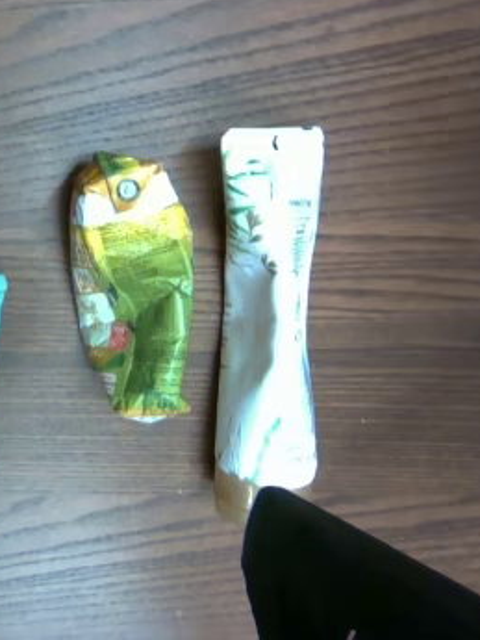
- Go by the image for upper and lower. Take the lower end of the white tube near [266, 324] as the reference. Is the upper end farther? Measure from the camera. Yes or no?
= no
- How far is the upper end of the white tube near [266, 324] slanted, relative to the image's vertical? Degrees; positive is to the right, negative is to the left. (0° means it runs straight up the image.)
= 2
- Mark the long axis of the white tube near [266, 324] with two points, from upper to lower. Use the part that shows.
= [272, 125] and [259, 523]
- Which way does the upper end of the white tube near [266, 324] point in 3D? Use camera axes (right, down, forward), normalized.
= (0.03, -0.98, -0.19)
